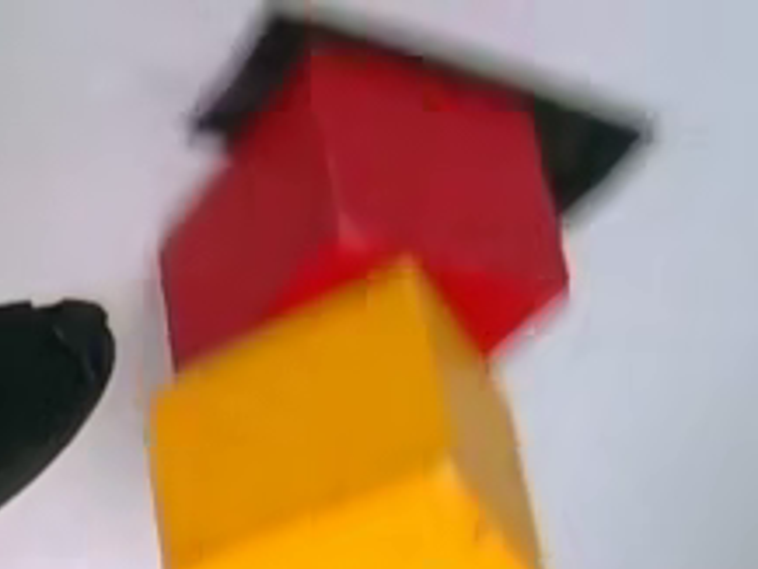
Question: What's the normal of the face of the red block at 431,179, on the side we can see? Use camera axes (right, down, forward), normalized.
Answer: x=0.59, y=-0.62, z=-0.52

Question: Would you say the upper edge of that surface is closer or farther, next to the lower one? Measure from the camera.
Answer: farther

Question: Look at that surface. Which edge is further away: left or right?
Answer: right

